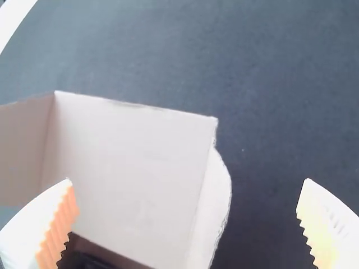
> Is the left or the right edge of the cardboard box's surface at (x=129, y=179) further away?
the left edge
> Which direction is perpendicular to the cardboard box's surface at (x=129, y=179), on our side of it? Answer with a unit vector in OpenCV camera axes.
x=-0.30, y=-0.07, z=-0.95
